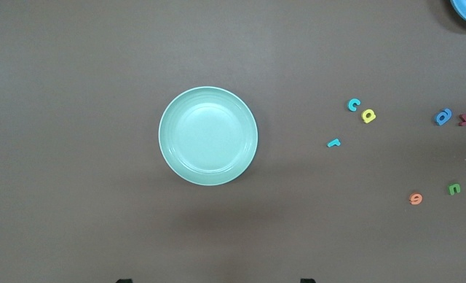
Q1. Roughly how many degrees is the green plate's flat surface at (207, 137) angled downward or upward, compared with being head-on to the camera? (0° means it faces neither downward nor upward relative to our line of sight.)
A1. Down by 5 deg.

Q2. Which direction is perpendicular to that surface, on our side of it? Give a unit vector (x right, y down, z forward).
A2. (0.03, 0.10, -0.99)

